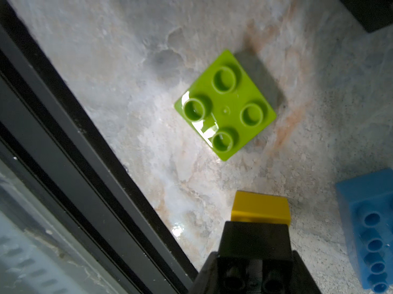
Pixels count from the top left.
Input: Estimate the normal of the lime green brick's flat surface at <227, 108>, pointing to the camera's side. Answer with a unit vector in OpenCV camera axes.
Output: (-0.23, 0.38, -0.90)
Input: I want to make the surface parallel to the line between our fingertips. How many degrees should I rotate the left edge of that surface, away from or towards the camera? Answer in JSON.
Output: {"turn": "away", "degrees": 2}
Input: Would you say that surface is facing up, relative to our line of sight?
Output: no
